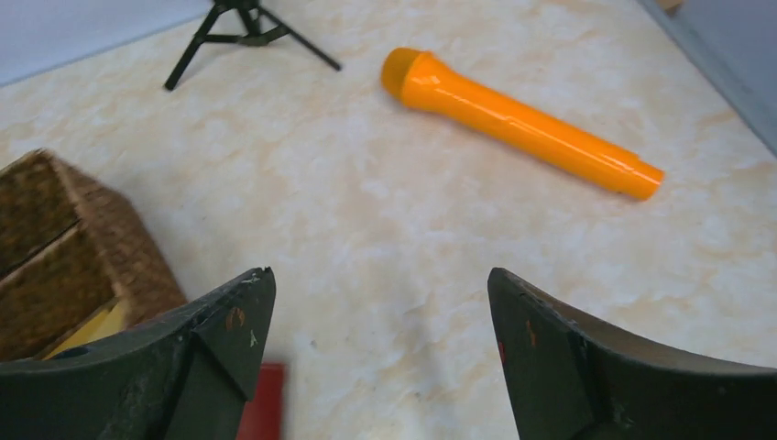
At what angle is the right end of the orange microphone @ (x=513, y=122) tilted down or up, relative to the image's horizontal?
26 degrees down
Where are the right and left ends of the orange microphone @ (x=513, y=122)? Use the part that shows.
(x=655, y=190) and (x=385, y=61)
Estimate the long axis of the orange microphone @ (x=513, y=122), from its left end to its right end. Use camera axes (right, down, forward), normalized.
x=0.84, y=0.49, z=-0.24
